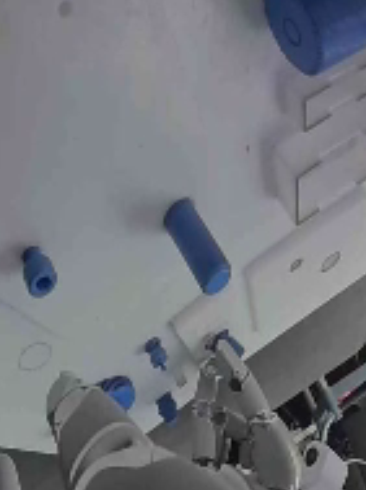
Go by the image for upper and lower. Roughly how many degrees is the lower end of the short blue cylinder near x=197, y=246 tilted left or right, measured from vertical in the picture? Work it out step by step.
Ends: lower x=221, y=288; upper x=172, y=205
Result: right by 31°
